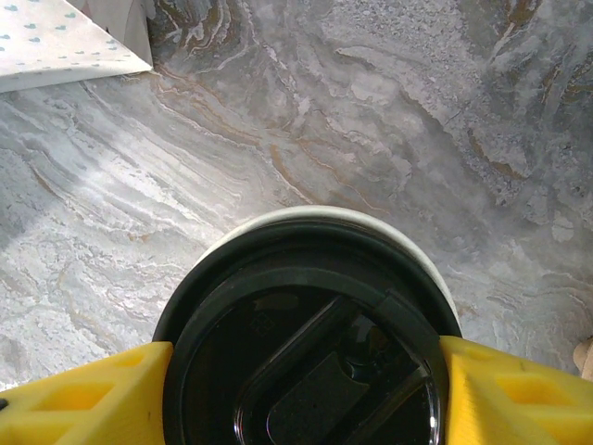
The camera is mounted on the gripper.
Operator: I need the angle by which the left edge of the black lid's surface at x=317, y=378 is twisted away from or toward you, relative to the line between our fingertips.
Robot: away by 6 deg
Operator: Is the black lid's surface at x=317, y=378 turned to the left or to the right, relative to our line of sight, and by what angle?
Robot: left by 3 deg
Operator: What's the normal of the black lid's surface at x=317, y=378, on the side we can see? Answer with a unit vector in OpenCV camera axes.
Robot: [-0.11, -0.01, -0.99]
